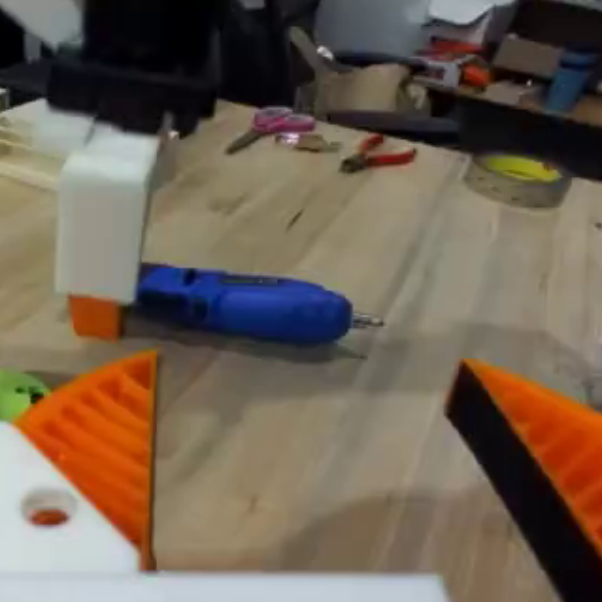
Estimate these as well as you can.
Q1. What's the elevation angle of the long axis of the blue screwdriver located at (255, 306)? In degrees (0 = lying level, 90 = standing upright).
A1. 2 deg

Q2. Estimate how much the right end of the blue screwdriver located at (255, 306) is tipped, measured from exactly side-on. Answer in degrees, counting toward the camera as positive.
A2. 0

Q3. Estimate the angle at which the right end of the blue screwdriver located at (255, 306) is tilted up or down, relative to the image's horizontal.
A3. Down by 8 deg

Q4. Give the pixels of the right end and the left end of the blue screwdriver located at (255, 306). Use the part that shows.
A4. (382, 324) and (136, 289)

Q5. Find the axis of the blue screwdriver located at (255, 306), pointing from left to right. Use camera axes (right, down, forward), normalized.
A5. (0.99, 0.15, 0.06)

